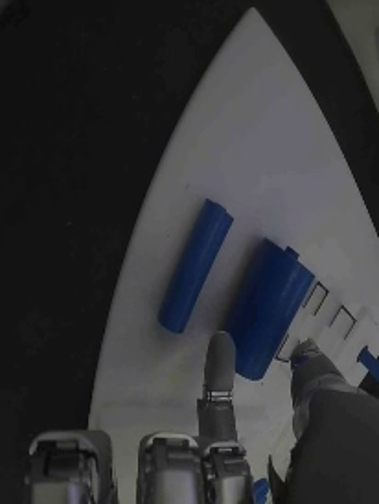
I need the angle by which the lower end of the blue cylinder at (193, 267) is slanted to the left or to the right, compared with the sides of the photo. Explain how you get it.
Ends: lower (169, 329); upper (221, 206)
Result: 23 degrees left

